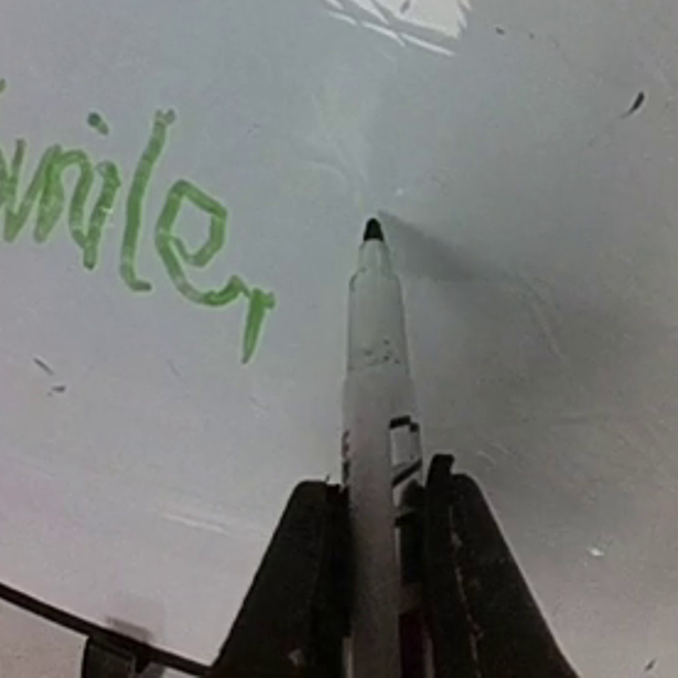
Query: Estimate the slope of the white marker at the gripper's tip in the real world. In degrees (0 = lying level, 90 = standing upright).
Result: 26 degrees
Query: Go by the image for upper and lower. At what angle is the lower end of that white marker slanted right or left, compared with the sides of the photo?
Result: right by 2 degrees
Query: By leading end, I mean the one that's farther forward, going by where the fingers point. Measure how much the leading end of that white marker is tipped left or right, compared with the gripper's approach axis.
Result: left by 1 degree
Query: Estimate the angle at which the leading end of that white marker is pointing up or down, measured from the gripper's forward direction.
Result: down by 6 degrees
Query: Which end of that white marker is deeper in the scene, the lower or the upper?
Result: the upper end
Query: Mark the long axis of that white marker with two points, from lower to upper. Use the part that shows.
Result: <390, 677> and <374, 219>
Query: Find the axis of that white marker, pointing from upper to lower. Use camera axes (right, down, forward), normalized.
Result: (-0.02, 0.60, -0.80)
